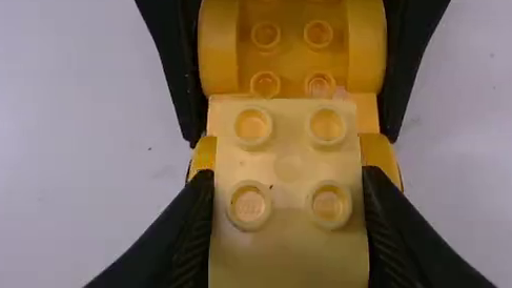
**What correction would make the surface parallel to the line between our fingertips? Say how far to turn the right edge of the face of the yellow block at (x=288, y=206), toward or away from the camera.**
0°.

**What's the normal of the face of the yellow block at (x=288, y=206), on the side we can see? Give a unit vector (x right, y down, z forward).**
x=-0.10, y=-0.23, z=-0.97

